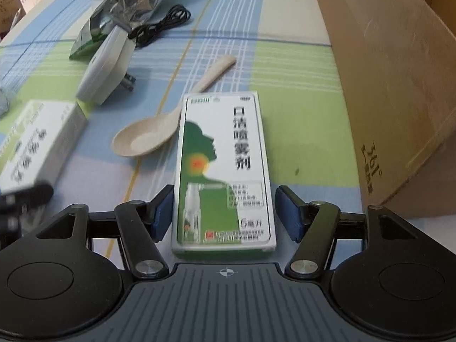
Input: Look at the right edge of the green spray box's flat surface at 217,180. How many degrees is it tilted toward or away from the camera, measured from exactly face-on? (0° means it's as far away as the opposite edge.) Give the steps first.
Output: Normal (right, down, forward): (-0.02, -0.49, -0.87)
Result: 3 degrees toward the camera
